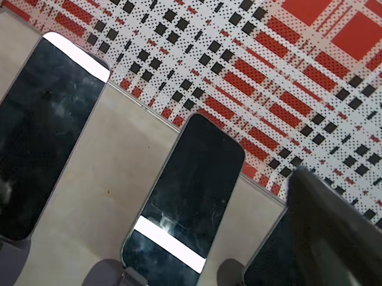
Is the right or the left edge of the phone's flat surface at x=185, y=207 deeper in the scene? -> the right edge
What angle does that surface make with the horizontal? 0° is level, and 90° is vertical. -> 44 degrees
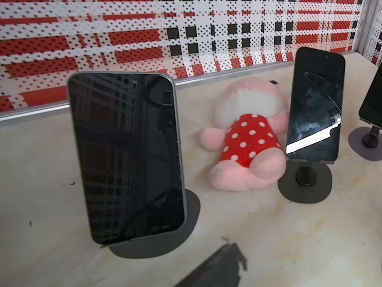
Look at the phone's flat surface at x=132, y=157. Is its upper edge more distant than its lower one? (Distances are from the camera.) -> no
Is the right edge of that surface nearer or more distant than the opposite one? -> nearer
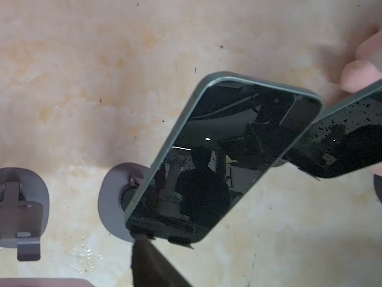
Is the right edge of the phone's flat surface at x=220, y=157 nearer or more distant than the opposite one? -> more distant
